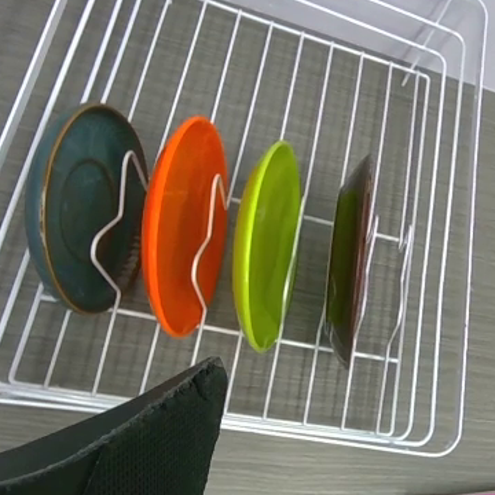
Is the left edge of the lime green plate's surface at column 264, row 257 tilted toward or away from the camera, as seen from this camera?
toward
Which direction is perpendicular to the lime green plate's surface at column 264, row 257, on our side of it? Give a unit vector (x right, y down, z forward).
[0.96, 0.06, -0.26]
